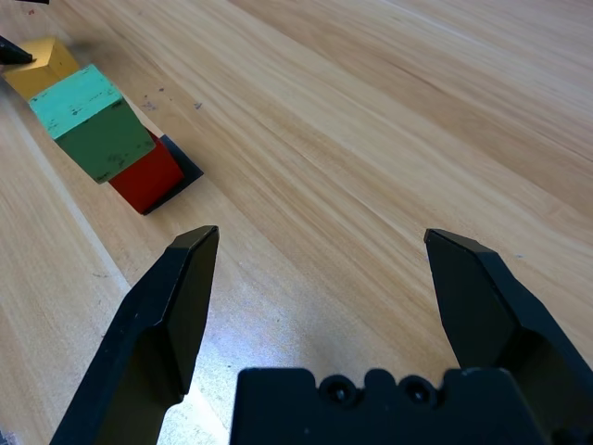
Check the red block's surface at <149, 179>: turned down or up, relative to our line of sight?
down

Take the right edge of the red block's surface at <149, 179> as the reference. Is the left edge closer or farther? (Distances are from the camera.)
closer

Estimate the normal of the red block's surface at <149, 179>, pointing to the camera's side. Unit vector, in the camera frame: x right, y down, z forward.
(0.73, 0.53, -0.43)

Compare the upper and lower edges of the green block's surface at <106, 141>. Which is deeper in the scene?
lower

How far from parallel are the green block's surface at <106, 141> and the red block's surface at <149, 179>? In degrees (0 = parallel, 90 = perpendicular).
5 deg

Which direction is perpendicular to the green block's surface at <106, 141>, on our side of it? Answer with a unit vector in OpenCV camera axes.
(0.67, 0.59, -0.45)

